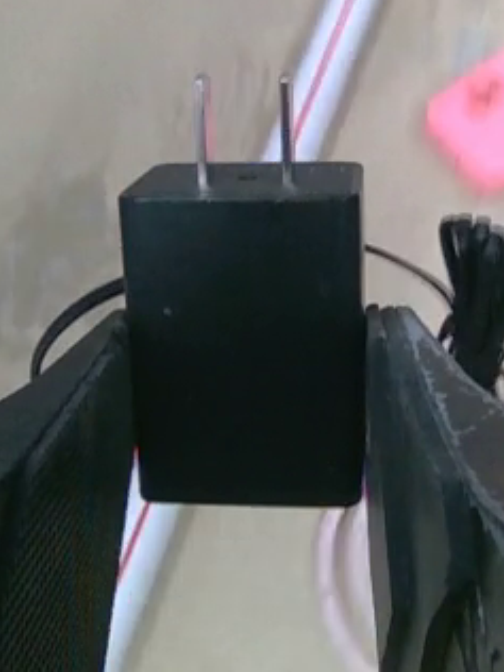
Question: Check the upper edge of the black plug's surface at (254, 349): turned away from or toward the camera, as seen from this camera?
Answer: Toward

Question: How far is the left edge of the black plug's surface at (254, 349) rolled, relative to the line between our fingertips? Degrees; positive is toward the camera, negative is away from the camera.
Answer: -1

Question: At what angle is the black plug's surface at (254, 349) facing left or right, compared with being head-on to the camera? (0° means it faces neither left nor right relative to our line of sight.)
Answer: 5° left

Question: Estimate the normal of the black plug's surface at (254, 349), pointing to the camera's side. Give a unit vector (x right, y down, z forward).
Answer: [-0.08, 0.38, -0.92]

